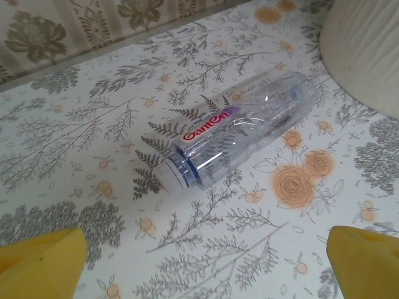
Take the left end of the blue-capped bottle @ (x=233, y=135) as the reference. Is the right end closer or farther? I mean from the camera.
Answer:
farther
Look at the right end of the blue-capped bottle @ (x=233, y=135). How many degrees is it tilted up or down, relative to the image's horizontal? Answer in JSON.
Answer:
{"direction": "up", "degrees": 35}
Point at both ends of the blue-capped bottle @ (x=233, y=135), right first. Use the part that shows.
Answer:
(x=311, y=81) and (x=161, y=185)
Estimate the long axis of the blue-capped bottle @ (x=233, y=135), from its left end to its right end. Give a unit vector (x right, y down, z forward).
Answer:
x=0.81, y=-0.55, z=0.22
